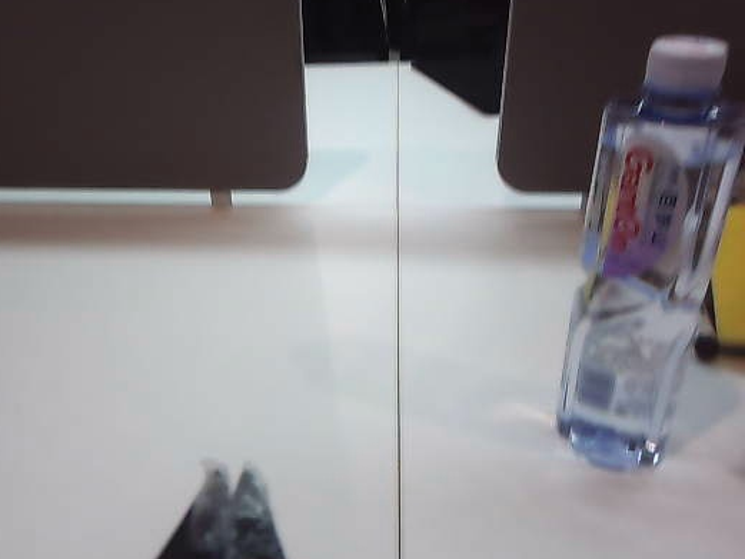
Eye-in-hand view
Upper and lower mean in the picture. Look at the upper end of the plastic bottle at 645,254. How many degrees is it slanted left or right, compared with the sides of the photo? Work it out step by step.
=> Ends: upper 690,36; lower 602,465
Result: 12° right
